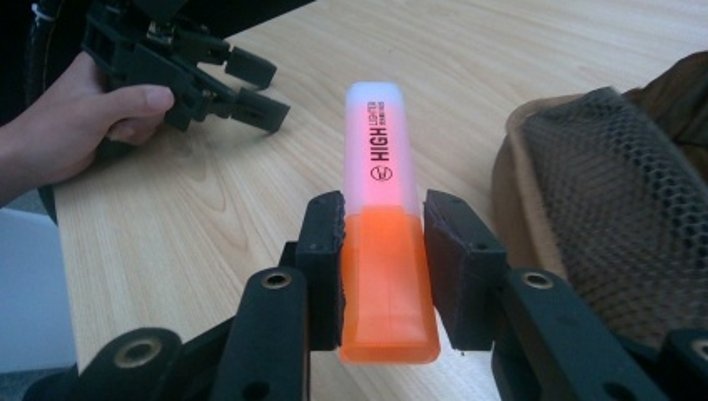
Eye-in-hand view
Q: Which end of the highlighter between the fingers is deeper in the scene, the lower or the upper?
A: the upper end
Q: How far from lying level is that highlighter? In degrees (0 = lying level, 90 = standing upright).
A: 3 deg
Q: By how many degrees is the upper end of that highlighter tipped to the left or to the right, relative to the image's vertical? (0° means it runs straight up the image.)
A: to the left by 1 deg
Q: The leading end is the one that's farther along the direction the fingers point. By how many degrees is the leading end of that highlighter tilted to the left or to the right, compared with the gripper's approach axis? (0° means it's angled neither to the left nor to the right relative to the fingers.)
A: to the right by 2 deg
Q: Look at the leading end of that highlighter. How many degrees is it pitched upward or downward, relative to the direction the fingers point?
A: upward by 34 deg
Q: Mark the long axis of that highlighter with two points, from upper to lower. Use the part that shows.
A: x=380, y=80 and x=385, y=364
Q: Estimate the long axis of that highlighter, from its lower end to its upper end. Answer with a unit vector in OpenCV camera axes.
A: (0.04, -0.79, 0.62)
